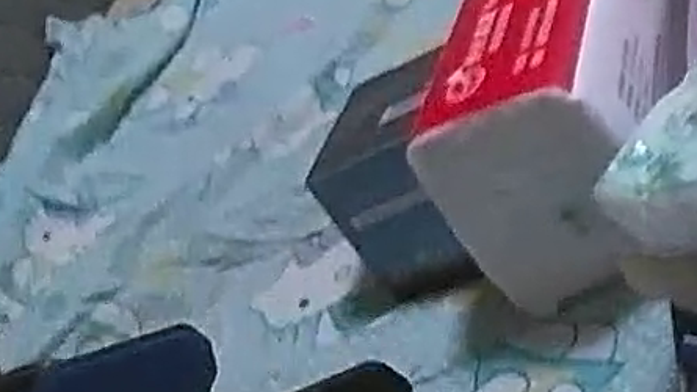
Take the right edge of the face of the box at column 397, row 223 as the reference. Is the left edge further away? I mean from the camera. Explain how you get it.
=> Normal (right, down, forward): x=-0.34, y=0.60, z=-0.72
Result: yep
